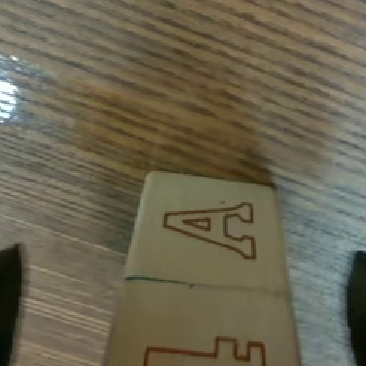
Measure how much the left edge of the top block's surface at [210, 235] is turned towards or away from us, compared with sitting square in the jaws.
towards by 6 degrees
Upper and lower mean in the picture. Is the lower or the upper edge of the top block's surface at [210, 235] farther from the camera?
upper
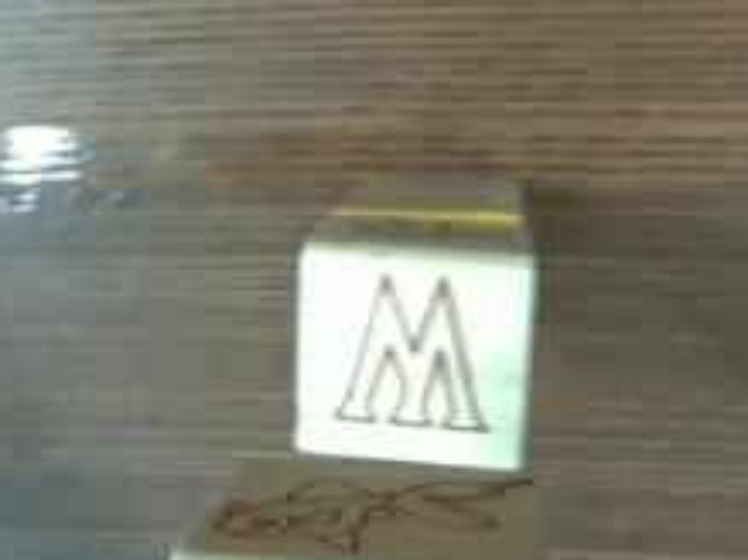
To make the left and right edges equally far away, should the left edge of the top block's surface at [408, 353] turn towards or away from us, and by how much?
turn it towards us by 7 degrees
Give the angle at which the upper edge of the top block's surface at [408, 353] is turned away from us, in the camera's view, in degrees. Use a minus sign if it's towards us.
-15
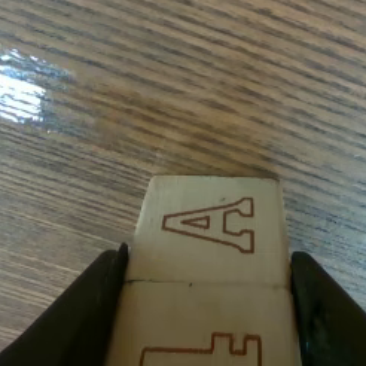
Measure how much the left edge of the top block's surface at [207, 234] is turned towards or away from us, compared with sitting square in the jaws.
0 degrees
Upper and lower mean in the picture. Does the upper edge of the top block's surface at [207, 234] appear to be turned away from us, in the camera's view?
yep
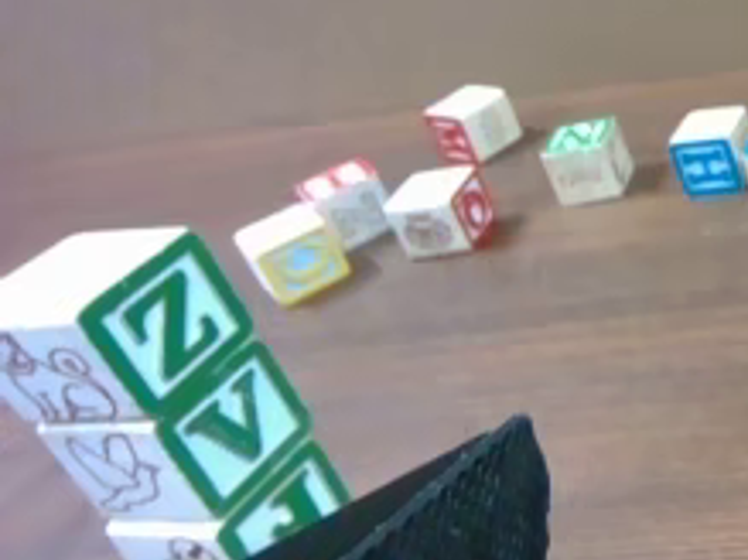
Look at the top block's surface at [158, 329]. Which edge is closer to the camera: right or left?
left
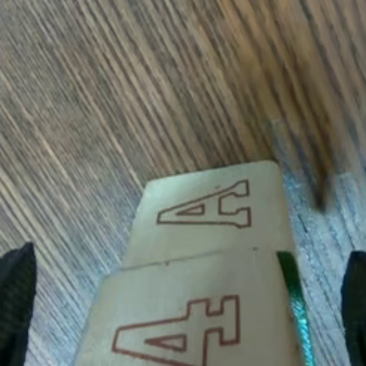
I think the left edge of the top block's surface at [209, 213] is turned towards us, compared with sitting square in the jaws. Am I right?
nope
